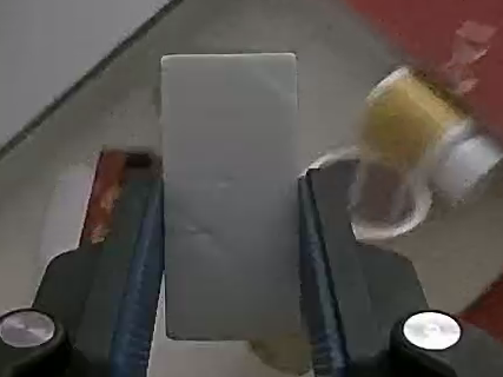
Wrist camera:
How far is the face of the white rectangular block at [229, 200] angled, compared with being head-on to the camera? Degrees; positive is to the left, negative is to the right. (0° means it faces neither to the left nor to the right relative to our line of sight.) -2
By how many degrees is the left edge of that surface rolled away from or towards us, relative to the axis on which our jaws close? towards by 2°
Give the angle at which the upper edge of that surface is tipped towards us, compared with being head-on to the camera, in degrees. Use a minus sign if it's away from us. 6
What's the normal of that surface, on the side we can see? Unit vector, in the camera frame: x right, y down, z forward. x=0.06, y=0.08, z=-0.99
